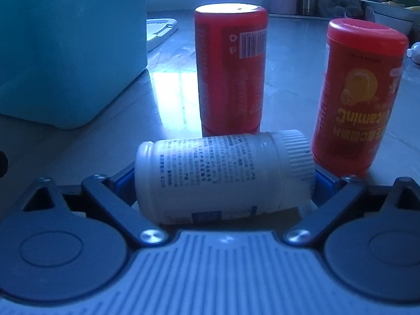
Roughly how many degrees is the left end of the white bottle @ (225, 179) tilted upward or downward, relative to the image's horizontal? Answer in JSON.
{"direction": "down", "degrees": 8}

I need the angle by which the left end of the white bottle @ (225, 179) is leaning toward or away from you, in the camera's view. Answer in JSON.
{"direction": "toward", "degrees": 6}

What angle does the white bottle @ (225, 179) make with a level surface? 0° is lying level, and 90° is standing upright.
1 degree.

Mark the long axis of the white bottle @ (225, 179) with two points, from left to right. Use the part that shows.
(135, 187) and (314, 164)

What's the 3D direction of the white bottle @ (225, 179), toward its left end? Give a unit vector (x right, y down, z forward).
[-0.99, 0.12, -0.04]

